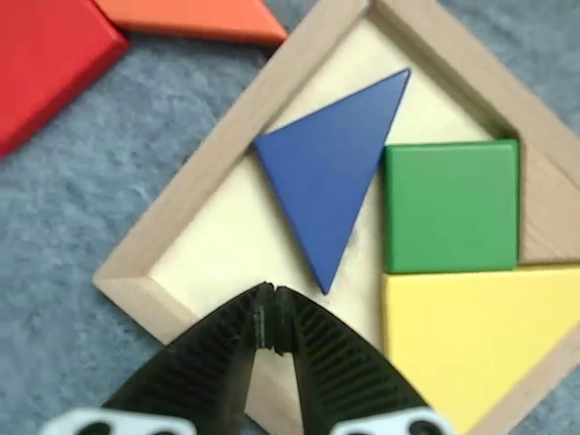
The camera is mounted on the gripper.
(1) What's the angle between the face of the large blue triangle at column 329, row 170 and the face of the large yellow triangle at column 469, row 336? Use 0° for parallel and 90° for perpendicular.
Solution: 1 degree
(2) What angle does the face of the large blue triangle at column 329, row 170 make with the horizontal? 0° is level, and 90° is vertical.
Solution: 2 degrees
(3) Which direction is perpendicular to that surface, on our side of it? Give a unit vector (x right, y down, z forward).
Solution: [-0.05, 0.08, -1.00]
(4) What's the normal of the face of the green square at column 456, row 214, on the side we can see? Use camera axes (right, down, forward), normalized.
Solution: [-0.04, 0.08, -1.00]
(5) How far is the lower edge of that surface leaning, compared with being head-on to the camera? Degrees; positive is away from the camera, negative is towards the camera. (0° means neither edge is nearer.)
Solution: 4
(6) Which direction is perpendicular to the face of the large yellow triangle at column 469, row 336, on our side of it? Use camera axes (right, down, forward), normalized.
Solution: [-0.06, 0.09, -0.99]
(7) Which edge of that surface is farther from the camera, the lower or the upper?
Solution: lower
